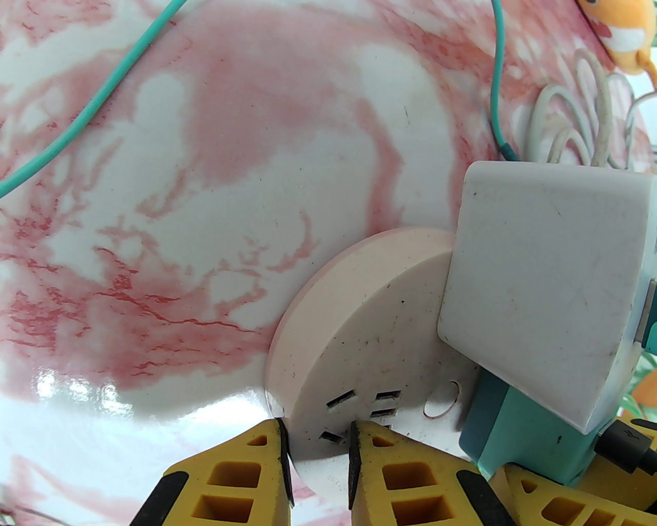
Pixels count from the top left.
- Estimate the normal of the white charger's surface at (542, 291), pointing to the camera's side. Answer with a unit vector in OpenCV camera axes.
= [-0.88, 0.03, -0.47]
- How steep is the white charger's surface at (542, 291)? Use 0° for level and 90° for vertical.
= 89°.
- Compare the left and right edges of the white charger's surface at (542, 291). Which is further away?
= Left.
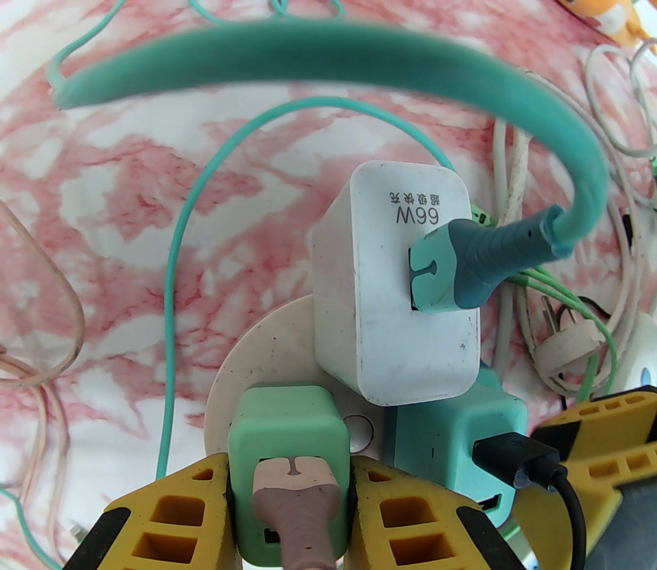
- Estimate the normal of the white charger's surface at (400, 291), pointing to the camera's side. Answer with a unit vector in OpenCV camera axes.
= [0.20, -0.07, -0.98]
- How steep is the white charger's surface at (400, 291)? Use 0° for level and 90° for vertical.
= 0°.
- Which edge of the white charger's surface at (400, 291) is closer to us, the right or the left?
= Left.
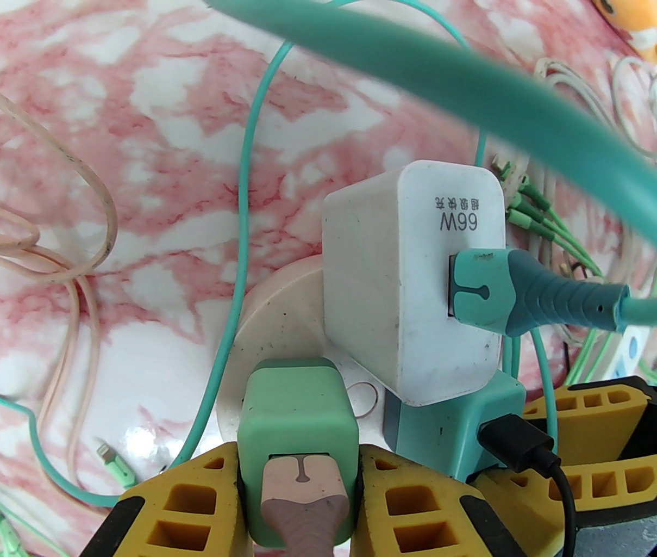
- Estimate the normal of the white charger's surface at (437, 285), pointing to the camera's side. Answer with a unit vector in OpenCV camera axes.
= [0.24, 0.09, -0.97]
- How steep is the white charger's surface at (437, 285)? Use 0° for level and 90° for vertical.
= 2°.
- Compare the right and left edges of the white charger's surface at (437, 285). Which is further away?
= Right.
